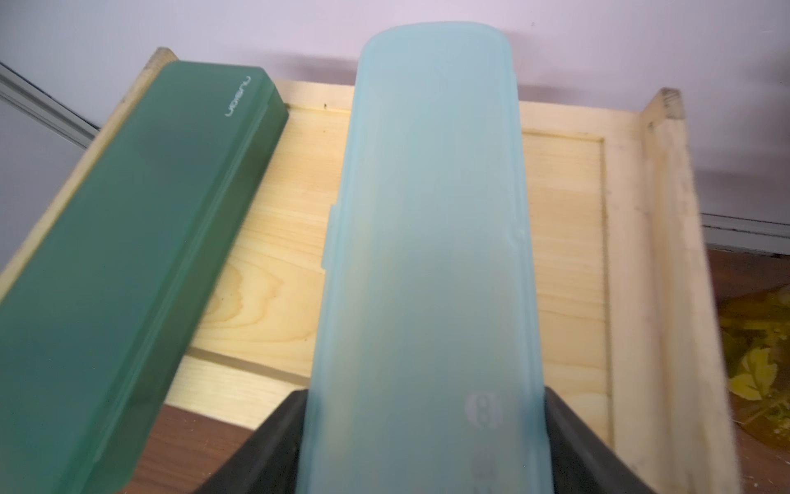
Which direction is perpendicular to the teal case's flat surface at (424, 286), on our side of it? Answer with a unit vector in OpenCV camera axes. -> (-0.09, -0.33, -0.94)
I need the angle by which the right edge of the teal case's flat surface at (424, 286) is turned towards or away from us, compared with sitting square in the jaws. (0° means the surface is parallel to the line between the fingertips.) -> towards us by 3 degrees
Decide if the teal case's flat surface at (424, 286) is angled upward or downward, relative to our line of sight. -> upward
